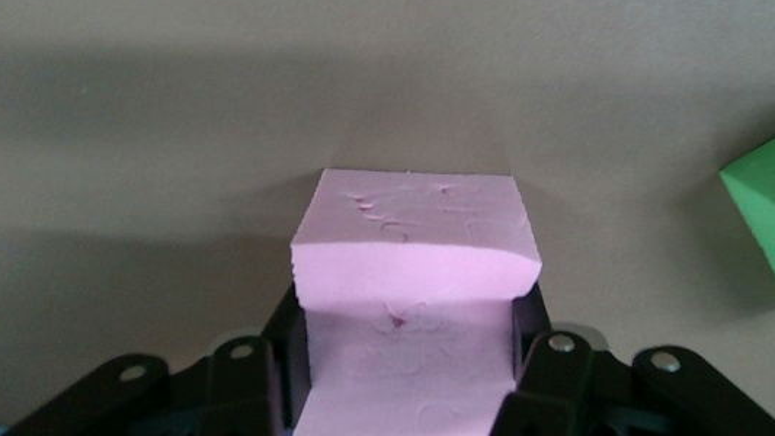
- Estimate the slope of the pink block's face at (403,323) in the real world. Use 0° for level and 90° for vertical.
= 2 degrees
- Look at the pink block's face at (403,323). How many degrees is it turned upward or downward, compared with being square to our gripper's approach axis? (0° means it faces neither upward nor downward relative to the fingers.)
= 2 degrees down
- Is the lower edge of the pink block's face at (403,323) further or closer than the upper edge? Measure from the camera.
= further
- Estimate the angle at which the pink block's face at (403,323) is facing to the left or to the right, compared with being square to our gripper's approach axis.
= 3 degrees right
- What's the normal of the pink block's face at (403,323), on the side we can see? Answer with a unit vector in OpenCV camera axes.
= [-0.05, 0.36, -0.93]
